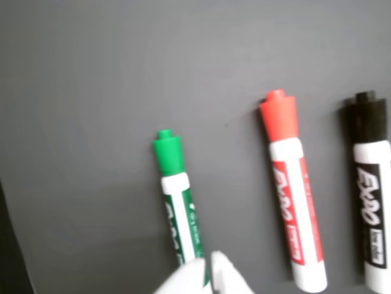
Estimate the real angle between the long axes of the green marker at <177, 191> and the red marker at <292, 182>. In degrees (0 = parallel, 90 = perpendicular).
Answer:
7°
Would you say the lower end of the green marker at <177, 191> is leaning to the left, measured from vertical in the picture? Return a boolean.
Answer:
False
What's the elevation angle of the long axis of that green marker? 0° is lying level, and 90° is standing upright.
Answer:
6°
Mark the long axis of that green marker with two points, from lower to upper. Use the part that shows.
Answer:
<191, 261> and <164, 129>
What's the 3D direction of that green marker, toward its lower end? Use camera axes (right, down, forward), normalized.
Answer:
x=0.20, y=0.98, z=-0.01
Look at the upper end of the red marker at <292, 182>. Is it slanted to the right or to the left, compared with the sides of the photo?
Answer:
To the left
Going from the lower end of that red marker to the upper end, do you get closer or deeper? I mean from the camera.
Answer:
Closer
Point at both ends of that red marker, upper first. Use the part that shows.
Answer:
<277, 89> and <309, 292>
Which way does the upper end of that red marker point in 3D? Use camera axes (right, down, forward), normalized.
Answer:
x=-0.21, y=-0.97, z=-0.11
